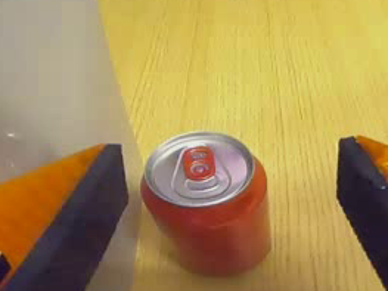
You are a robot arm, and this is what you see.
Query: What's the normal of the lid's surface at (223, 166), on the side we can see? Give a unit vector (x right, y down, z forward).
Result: x=-0.16, y=-0.52, z=-0.84
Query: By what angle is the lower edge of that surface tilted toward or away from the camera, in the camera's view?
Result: 29 degrees toward the camera
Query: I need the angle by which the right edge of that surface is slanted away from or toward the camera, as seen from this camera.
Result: 8 degrees toward the camera
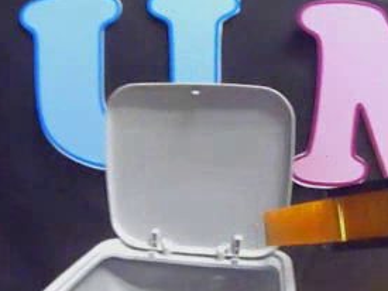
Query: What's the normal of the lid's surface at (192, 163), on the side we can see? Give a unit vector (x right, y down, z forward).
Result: x=-0.20, y=0.26, z=-0.94
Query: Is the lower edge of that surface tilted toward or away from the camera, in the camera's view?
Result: away from the camera
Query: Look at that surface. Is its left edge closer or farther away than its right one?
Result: farther away
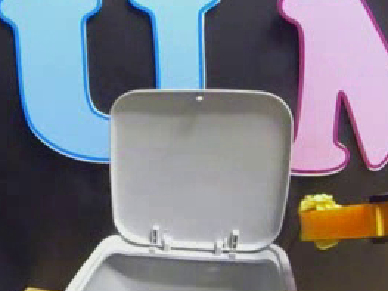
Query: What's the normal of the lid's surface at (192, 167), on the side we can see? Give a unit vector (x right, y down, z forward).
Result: x=-0.10, y=0.34, z=-0.93
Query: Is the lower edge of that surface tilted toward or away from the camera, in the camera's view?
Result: away from the camera
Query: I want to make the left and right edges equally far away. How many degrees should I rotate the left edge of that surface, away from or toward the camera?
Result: turn it 6 degrees toward the camera
